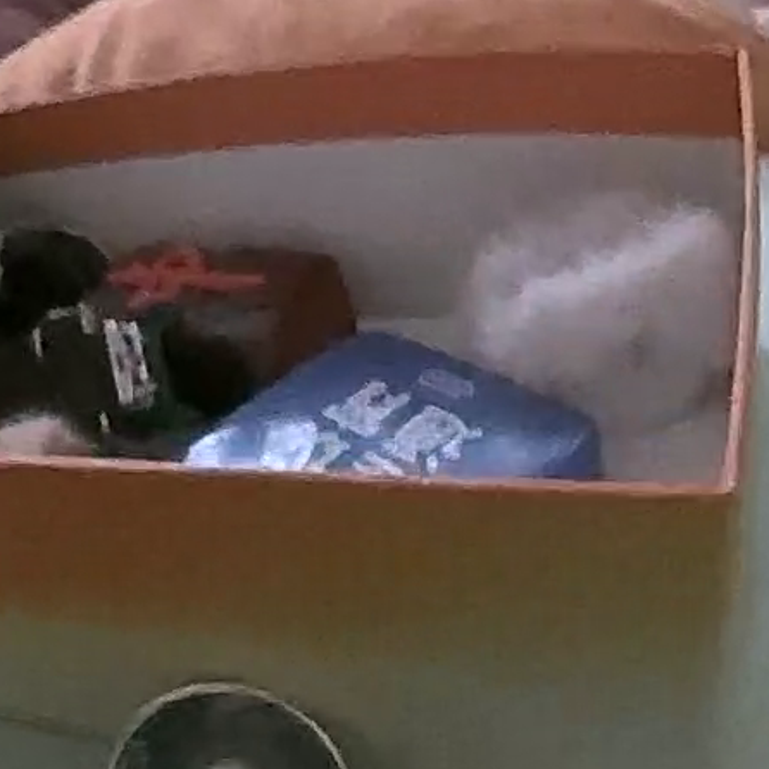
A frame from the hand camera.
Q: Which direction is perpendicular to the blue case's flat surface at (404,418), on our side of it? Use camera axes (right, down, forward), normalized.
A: x=-0.16, y=-0.81, z=-0.57
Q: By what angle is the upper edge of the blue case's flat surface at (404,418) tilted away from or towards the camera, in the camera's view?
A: 53 deg away
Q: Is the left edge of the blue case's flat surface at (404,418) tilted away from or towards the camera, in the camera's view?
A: away
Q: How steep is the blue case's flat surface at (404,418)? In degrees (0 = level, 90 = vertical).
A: 3 deg
